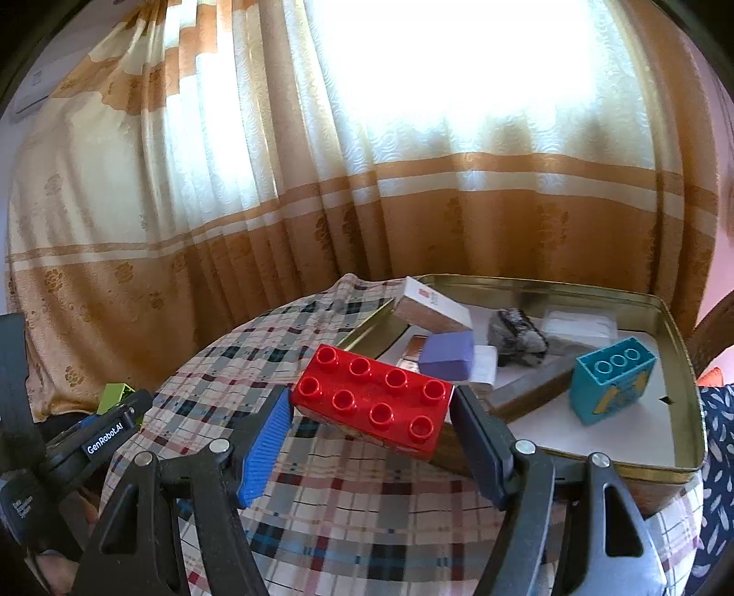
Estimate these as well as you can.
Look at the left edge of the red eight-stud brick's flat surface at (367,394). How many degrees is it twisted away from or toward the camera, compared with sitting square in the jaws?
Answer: 5 deg away from the camera.
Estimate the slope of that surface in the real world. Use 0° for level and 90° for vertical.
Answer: 22 deg.
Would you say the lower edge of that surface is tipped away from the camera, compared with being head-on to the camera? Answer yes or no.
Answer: No.
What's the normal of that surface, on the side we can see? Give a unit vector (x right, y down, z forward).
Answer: [-0.10, -0.69, -0.72]
